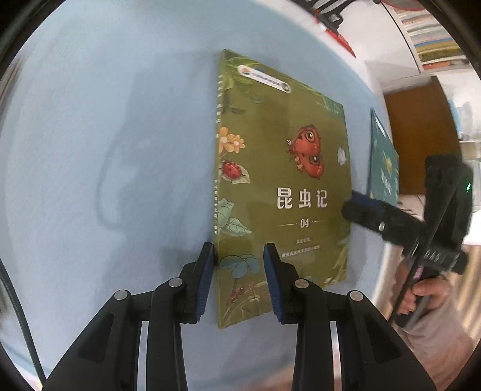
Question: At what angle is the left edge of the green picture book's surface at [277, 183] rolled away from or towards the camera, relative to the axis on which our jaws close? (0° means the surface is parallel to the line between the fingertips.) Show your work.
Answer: Normal (right, down, forward): (0.47, -0.01, -0.88)
Line between the fingertips: (1.00, 0.01, 0.02)
Result: Towards the camera by 27 degrees.

